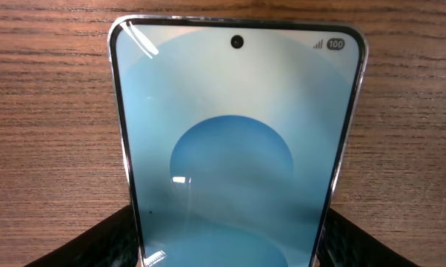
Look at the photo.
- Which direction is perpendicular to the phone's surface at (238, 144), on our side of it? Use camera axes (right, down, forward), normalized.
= (0.01, 0.32, -0.95)
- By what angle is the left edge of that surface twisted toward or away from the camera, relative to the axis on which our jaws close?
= 2 deg toward.
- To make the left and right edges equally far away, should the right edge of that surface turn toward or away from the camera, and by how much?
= Turn it 4 deg toward the camera.
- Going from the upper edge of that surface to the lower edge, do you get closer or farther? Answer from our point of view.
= Farther.
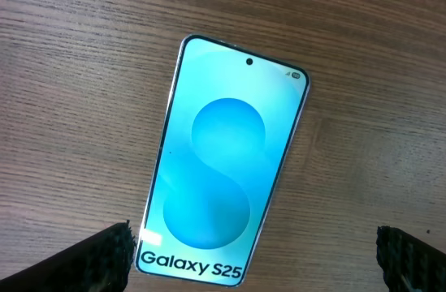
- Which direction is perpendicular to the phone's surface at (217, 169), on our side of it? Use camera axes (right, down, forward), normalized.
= (-0.02, 0.25, -0.97)
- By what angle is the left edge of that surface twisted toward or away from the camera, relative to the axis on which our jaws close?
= 7 deg toward.
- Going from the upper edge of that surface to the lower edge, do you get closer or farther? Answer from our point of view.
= Farther.
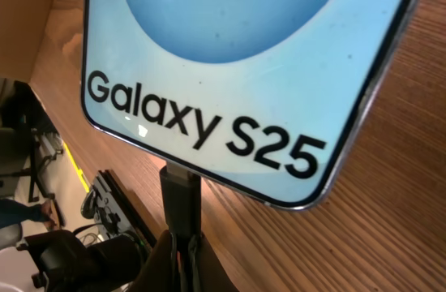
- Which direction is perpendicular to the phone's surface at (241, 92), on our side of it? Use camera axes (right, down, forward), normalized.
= (-0.35, 0.20, -0.91)
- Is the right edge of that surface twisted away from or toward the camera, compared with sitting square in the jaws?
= Toward.
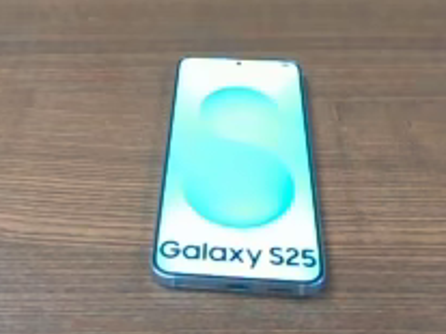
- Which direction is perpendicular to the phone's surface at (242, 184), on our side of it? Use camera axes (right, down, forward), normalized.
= (0.03, -0.71, -0.70)
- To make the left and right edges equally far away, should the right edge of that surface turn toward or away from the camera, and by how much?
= Turn it 4 deg toward the camera.
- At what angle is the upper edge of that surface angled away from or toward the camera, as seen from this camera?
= 44 deg away.
